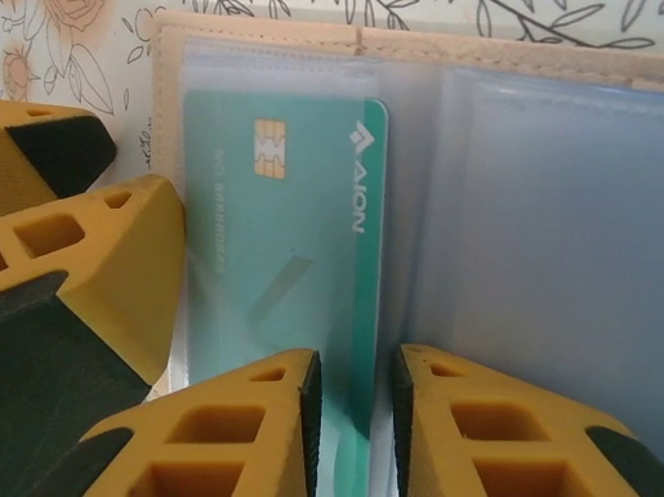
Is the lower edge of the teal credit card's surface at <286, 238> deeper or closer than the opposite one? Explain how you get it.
Normal (right, down, forward): [-0.61, 0.23, -0.76]
Result: Deeper.
